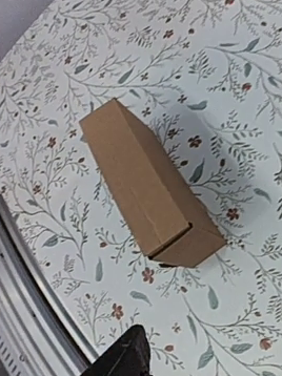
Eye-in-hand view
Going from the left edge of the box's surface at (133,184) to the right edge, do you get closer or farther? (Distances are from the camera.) Closer.
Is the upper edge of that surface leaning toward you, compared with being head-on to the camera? No.
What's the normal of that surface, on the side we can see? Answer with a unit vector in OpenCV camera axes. (-0.49, -0.30, -0.82)
